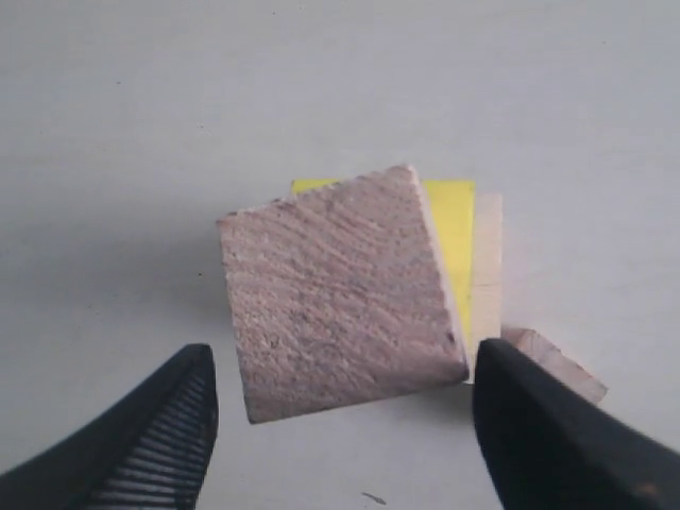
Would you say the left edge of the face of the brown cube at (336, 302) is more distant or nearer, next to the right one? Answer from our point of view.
more distant

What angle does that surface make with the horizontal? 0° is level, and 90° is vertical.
3°

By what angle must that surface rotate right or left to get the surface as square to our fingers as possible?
turn it right by 16°

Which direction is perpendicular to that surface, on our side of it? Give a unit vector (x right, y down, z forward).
[-0.23, -0.08, -0.97]

